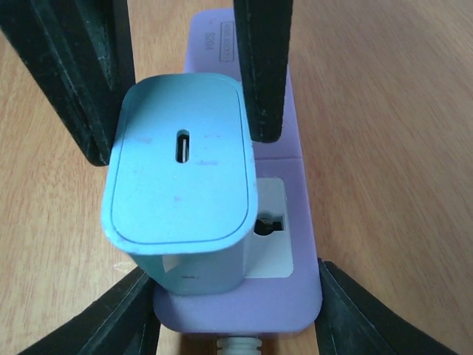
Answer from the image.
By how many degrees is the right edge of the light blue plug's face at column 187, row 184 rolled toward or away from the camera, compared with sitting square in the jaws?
0°
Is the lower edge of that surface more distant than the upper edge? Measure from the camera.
No
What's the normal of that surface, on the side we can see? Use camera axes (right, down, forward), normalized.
(-0.01, -0.51, -0.86)
